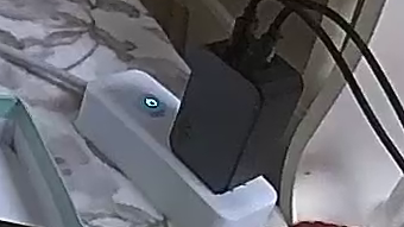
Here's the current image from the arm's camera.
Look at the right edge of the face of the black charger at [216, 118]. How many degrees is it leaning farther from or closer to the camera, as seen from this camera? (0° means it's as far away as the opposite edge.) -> closer to the camera by 39 degrees
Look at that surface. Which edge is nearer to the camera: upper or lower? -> the upper edge
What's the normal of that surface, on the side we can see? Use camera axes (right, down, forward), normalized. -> x=-0.63, y=0.26, z=-0.73
